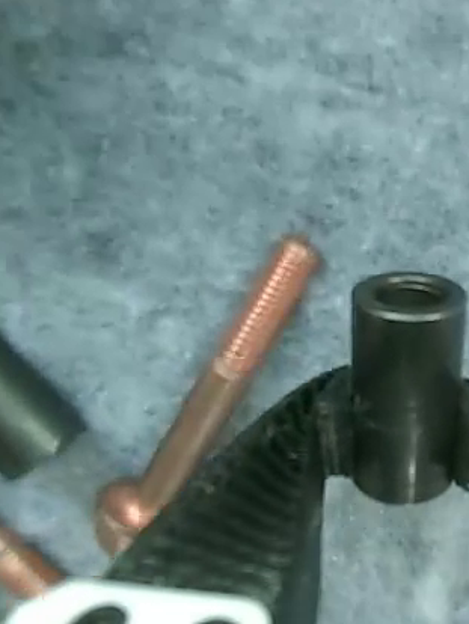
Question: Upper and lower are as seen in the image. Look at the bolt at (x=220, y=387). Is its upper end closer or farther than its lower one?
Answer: closer

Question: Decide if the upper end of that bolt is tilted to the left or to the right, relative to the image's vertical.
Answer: right

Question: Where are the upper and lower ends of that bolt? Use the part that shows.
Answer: (x=310, y=243) and (x=114, y=555)

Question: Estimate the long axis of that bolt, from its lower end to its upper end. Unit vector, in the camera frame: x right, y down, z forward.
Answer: x=0.48, y=-0.82, z=-0.31

